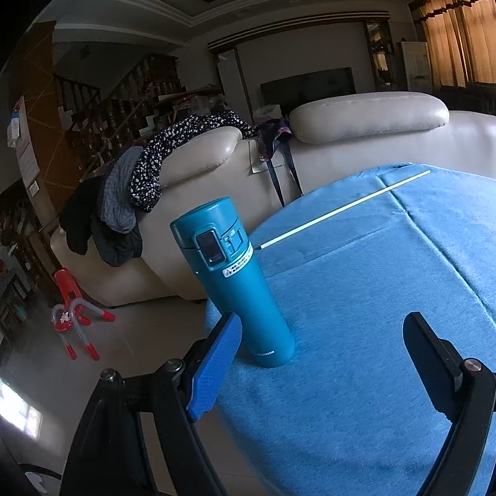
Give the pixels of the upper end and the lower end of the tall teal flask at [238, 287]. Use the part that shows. [197, 207] and [285, 362]
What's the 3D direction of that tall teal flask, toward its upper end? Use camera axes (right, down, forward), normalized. [-0.34, -0.77, -0.53]
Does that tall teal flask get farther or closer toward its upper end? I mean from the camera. Closer.
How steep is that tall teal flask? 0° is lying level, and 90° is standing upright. 88°.
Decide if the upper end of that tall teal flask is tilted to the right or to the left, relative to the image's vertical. To the left.
